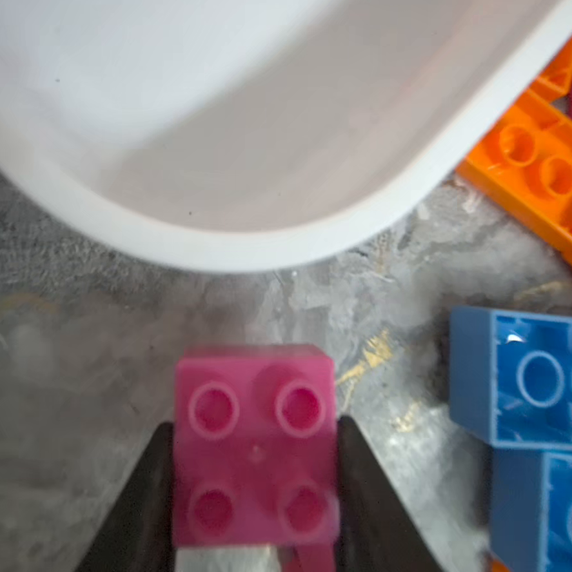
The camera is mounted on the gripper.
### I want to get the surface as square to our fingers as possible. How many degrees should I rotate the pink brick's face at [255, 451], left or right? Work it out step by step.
Normal (right, down, forward): (0.10, 0.00, -1.00)
Fingers: (-0.08, -0.61, 0.79)
Result: Turn it left by 1°.

